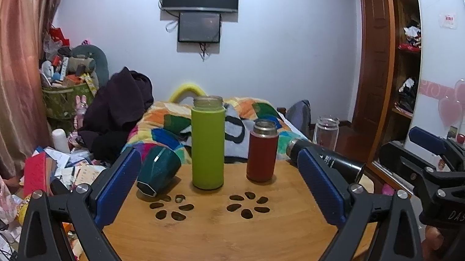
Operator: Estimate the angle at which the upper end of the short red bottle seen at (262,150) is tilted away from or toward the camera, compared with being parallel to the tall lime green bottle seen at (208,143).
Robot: Away by 2 degrees
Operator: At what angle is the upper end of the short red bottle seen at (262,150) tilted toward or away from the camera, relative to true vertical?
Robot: Away by 4 degrees
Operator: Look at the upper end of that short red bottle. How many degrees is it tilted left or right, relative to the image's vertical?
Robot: Right by 8 degrees
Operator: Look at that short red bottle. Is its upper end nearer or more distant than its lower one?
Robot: Nearer
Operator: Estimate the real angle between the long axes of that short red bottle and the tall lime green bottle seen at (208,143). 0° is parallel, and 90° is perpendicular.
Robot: 3 degrees
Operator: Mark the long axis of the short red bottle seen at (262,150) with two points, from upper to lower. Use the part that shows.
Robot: (266,119) and (257,182)
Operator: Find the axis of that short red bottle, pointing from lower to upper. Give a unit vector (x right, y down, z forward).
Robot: x=0.07, y=-0.96, z=-0.28
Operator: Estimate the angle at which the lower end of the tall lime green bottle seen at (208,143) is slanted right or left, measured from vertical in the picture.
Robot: Left by 1 degree
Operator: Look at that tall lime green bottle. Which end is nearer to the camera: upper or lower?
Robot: Upper
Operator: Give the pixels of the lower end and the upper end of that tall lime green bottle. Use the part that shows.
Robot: (207,189) and (208,96)
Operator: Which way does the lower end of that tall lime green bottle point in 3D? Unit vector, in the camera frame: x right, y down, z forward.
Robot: x=-0.05, y=0.95, z=0.32
